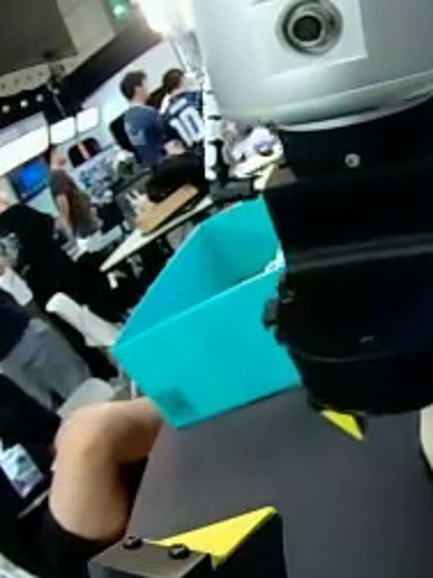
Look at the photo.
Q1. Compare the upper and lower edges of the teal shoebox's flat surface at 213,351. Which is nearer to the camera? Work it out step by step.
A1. Normal (right, down, forward): (-0.26, 0.51, -0.82)
Result: the upper edge

